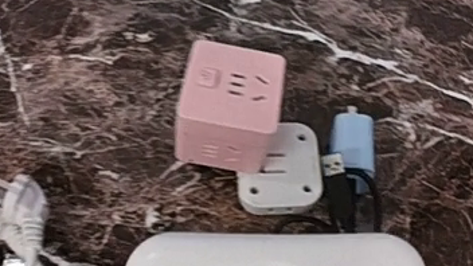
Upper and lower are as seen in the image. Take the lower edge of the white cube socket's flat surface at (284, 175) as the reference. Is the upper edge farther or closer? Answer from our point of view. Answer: Farther
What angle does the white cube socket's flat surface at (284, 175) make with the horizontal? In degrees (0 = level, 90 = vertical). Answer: 1°
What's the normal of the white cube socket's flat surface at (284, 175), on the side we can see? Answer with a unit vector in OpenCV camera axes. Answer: x=-0.01, y=-0.49, z=-0.87
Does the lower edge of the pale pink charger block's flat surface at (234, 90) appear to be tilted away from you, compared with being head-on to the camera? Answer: No
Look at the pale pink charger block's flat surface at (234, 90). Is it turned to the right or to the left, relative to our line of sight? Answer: Right
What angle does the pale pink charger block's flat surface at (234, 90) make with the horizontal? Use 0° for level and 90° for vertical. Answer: 7°
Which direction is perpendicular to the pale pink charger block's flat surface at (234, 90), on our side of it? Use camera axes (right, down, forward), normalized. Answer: x=0.12, y=-0.47, z=-0.87
